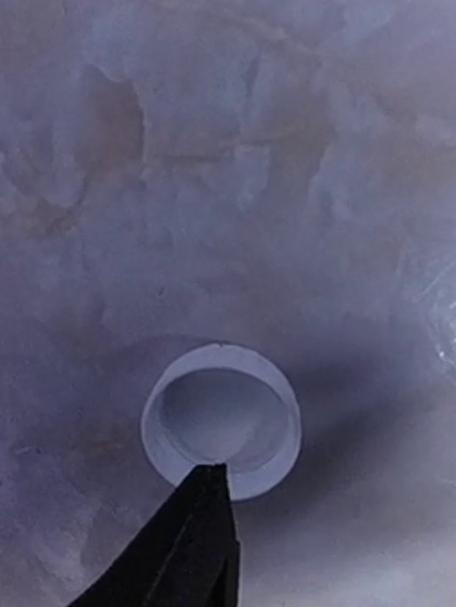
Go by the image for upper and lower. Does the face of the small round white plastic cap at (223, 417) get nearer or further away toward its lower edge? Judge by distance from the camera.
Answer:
Further away.
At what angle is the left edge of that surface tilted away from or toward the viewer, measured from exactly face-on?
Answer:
Away from the viewer by 7°.
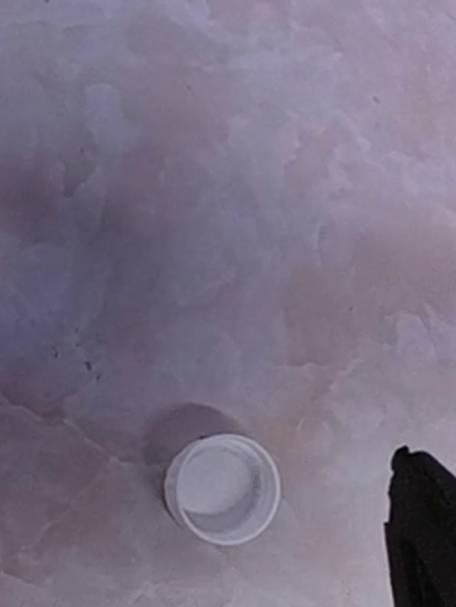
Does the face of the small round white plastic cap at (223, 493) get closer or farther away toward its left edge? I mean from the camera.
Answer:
Closer.
